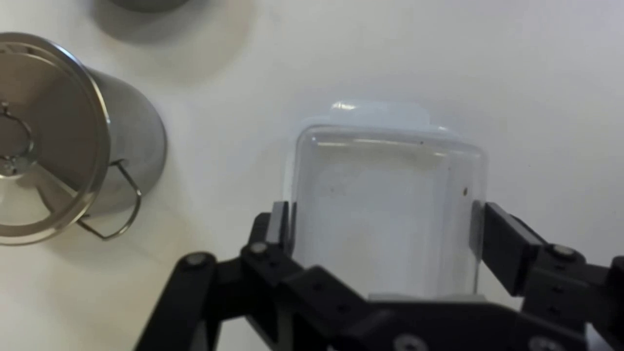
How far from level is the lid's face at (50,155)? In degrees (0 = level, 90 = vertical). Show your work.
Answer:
Normal (right, down, forward): x=-0.05, y=0.00, z=-1.00
Up: x=-0.08, y=0.02, z=-1.00
Result: 2 degrees
